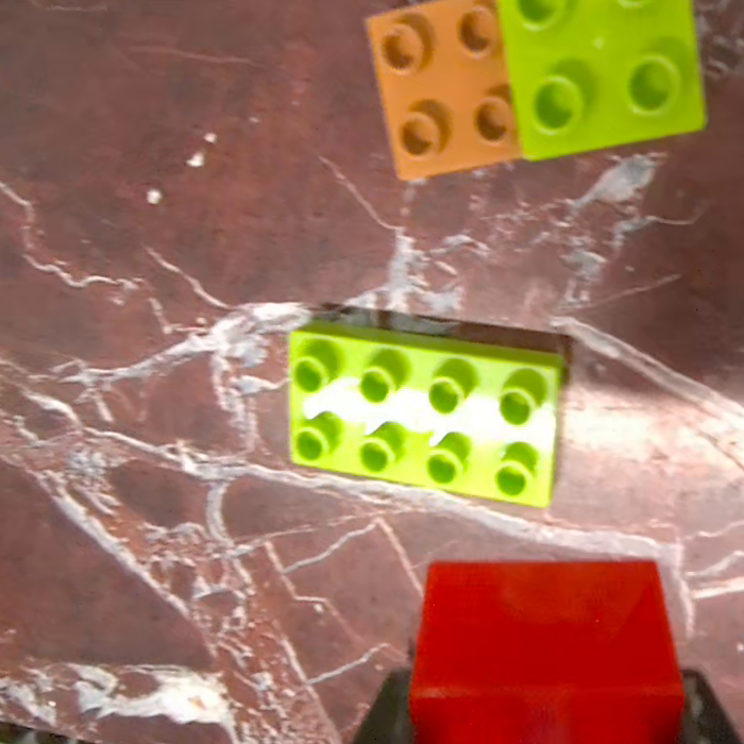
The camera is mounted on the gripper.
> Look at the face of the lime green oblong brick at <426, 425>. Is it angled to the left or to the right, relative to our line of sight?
To the left.
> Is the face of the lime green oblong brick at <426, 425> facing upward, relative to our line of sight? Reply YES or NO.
NO
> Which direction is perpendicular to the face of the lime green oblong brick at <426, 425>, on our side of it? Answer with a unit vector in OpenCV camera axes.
[-0.40, 0.28, -0.88]
